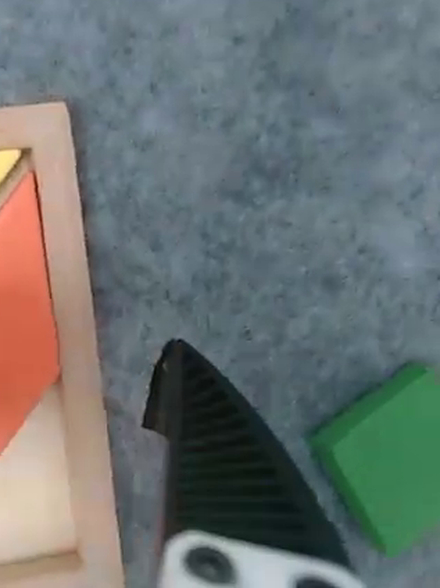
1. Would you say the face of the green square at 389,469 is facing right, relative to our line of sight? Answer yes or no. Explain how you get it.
Normal (right, down, forward): x=0.41, y=0.03, z=-0.91
Result: Yes
